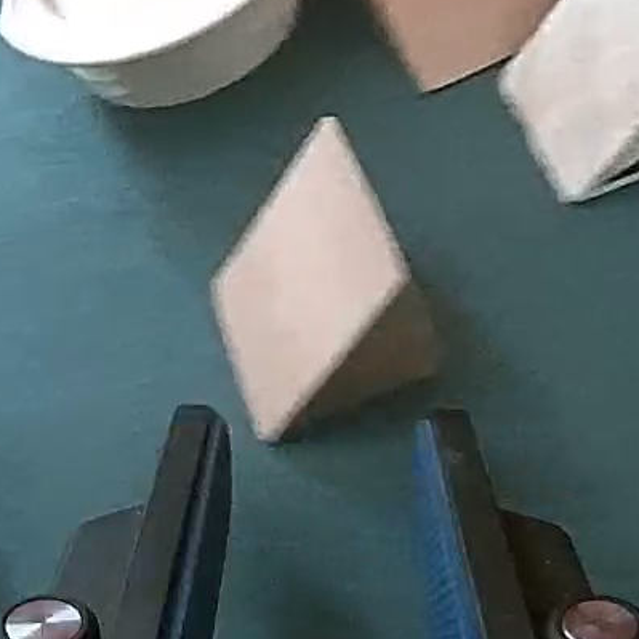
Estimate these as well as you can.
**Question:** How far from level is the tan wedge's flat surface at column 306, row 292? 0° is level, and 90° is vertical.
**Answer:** 41°.

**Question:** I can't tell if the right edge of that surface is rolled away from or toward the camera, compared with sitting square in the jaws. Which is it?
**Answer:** Toward the camera.

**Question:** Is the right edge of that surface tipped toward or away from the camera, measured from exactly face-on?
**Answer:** Toward the camera.

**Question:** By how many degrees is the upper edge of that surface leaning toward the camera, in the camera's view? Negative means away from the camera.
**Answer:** -8

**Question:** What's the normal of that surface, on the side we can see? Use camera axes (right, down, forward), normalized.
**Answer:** (-0.78, -0.06, -0.62)

